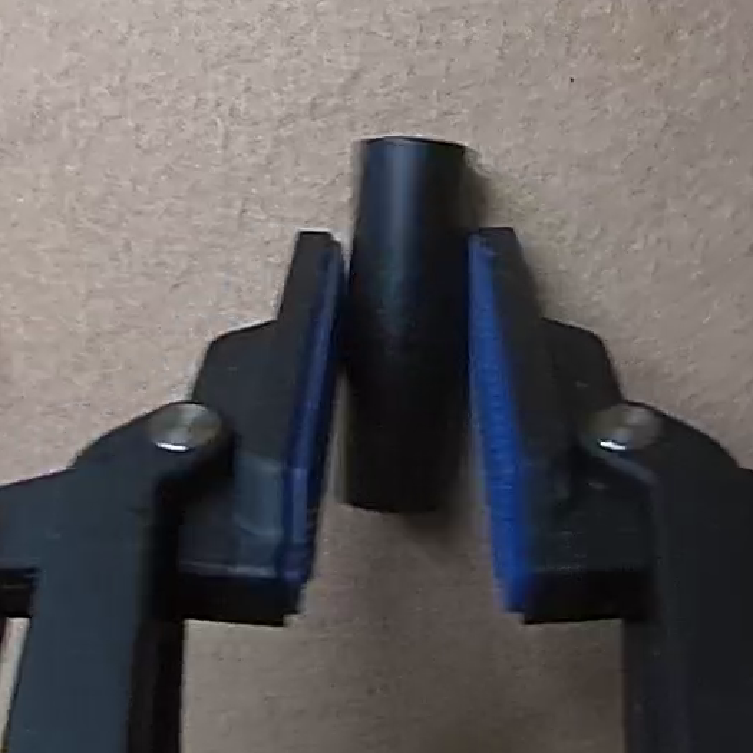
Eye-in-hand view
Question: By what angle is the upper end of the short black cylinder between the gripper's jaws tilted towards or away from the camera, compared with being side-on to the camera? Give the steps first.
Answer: Ends: upper (404,137); lower (408,515)
Axis, lower to upper (right, down, forward): (-0.01, -0.98, -0.19)
Result: towards the camera by 8°

